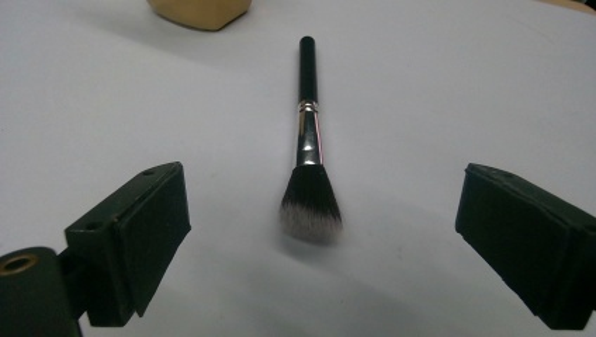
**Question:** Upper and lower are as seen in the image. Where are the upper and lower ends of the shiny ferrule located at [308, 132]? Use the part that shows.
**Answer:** [307, 100] and [310, 164]

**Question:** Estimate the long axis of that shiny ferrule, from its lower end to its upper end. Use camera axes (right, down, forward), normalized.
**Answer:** x=0.00, y=-0.79, z=0.62

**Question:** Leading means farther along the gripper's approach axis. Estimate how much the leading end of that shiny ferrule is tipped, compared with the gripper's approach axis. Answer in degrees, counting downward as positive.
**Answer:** -34

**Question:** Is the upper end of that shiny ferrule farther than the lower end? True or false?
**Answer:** True

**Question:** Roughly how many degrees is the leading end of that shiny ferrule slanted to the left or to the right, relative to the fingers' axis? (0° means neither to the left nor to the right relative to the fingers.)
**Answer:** 0 degrees

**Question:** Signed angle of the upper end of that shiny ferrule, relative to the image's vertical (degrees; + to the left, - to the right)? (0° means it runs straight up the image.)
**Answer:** 2

